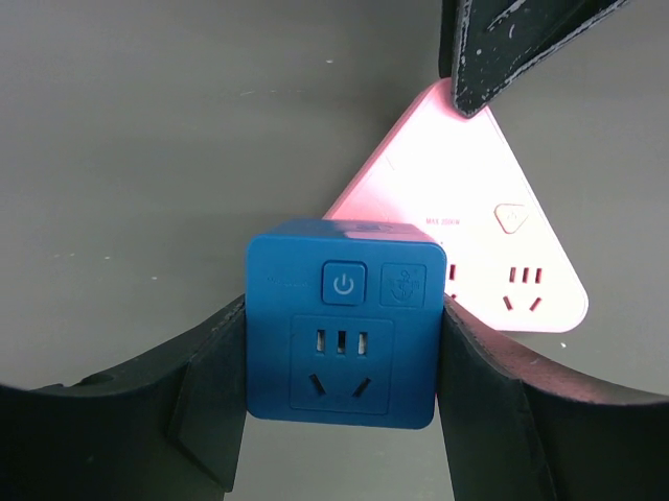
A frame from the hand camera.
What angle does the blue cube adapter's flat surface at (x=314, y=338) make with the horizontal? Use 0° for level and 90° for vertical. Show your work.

Normal (right, down, forward): x=-0.05, y=0.15, z=-0.99
Up: x=0.02, y=0.00, z=-1.00
Result: 9°.

